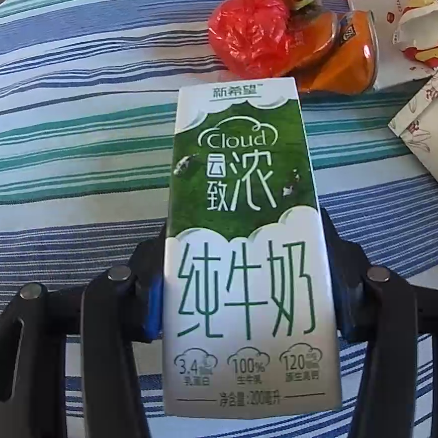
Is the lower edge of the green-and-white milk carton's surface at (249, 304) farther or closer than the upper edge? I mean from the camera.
closer
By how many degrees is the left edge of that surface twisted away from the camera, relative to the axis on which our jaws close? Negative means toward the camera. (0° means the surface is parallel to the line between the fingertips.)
4
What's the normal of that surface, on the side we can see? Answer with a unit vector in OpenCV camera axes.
x=-0.13, y=-0.42, z=-0.90
